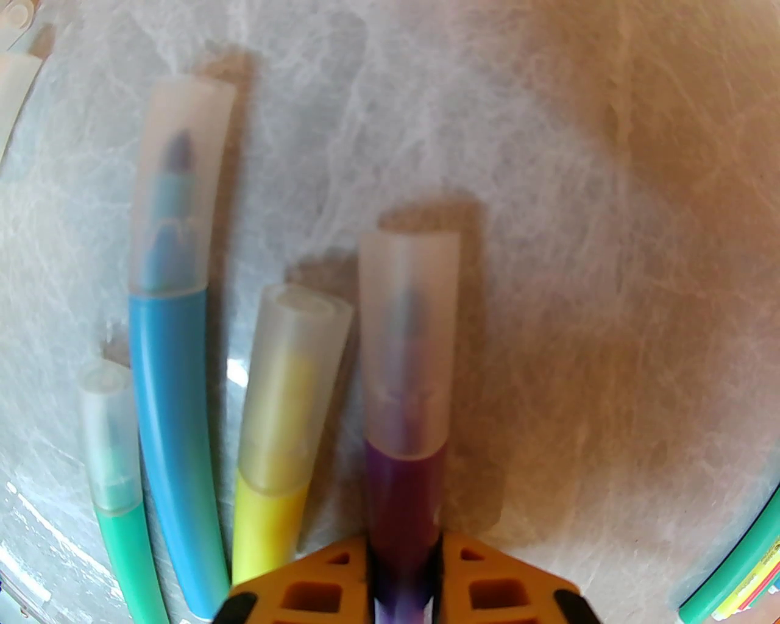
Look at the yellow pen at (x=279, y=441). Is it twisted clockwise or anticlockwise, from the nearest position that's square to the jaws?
clockwise
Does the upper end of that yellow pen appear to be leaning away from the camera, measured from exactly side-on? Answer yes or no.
no
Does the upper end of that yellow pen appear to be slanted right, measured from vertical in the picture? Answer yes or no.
yes
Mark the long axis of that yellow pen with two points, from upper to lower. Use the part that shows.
(x=313, y=289) and (x=256, y=589)
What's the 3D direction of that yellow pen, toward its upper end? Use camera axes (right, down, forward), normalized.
(0.28, -0.95, -0.16)
